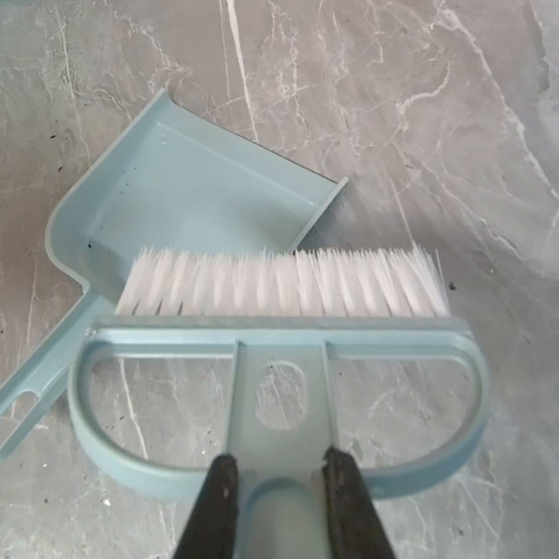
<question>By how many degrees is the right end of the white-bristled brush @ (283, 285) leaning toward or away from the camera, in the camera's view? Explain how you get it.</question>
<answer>Ends: right (449, 284); left (117, 287)
Axis, left to right (right, down, forward): x=1.00, y=-0.01, z=0.02
Result: 2 degrees away</answer>
